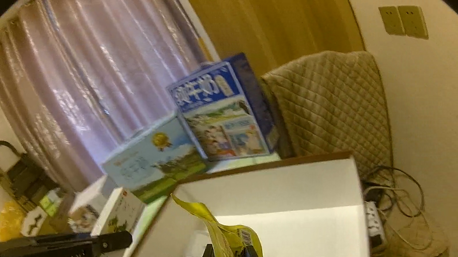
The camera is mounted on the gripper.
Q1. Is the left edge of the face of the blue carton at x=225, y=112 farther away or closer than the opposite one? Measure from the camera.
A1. farther away

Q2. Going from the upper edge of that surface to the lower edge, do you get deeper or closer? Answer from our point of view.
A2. deeper

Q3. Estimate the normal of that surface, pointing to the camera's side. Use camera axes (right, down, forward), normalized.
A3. x=-0.41, y=0.49, z=-0.77

